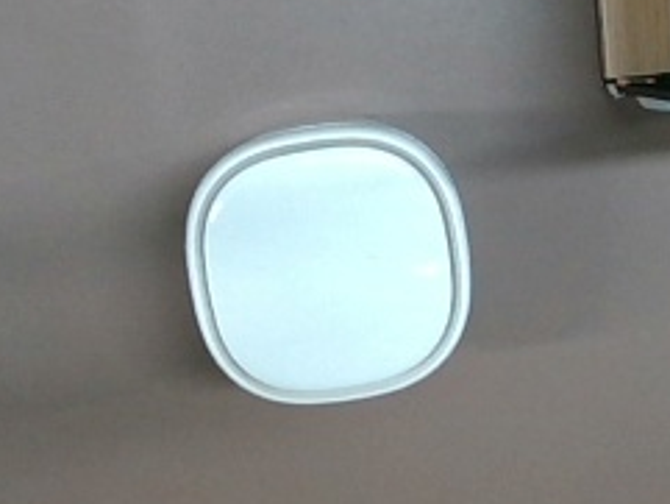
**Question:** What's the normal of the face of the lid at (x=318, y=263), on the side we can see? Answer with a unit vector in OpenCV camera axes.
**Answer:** [-0.01, 0.17, -0.99]

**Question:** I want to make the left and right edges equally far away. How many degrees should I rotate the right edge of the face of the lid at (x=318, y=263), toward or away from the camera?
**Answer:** turn it away from the camera by 1 degree

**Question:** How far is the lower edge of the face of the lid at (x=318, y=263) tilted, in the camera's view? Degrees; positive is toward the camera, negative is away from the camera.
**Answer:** -10

